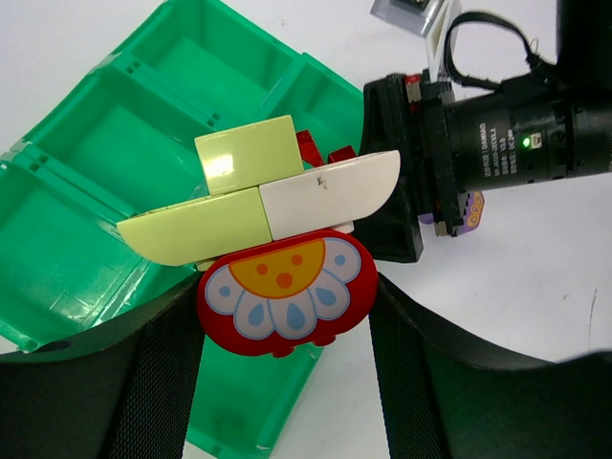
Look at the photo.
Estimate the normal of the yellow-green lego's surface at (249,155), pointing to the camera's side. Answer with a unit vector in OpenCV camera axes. x=0.10, y=0.20, z=-0.97
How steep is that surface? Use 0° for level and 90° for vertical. 27°
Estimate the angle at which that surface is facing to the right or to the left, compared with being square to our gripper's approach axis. 8° right
